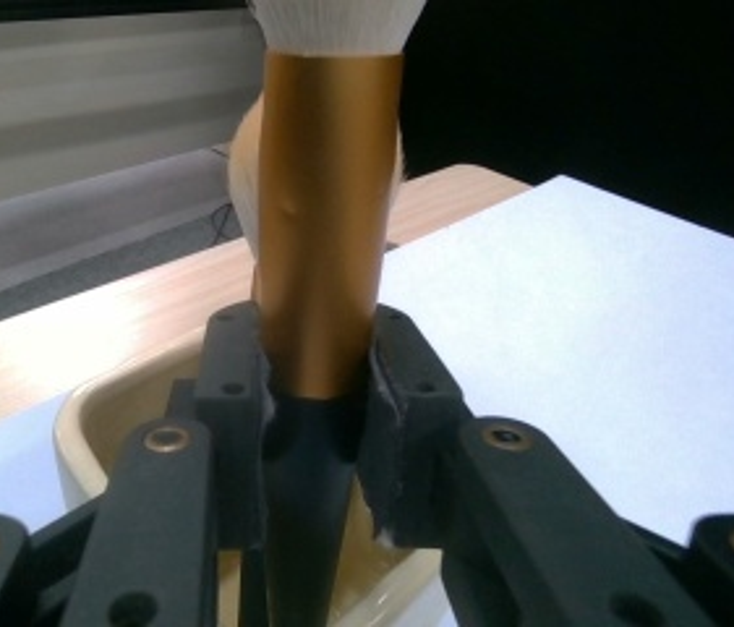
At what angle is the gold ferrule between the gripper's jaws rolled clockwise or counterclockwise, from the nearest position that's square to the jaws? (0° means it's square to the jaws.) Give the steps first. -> Ends: lower column 308, row 398; upper column 338, row 54
Axis, upper to lower (right, down, forward): (-0.11, 0.93, 0.34)
Fingers: (-0.19, -0.30, 0.93)
Result: 2° CW
